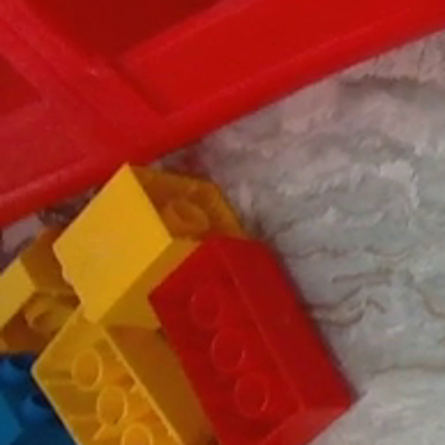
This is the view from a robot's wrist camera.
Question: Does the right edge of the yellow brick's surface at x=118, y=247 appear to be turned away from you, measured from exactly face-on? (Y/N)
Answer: N

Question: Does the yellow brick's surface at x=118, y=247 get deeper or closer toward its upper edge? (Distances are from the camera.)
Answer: Deeper

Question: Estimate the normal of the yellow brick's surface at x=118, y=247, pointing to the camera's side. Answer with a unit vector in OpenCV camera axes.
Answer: [-0.72, -0.12, -0.68]

